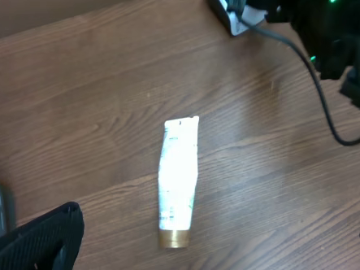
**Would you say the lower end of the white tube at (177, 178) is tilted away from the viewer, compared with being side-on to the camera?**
No

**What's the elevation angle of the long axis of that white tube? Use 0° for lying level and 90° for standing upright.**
7°

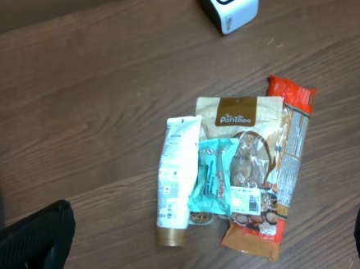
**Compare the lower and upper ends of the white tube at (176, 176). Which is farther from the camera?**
The upper end

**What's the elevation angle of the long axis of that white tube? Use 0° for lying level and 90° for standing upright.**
4°

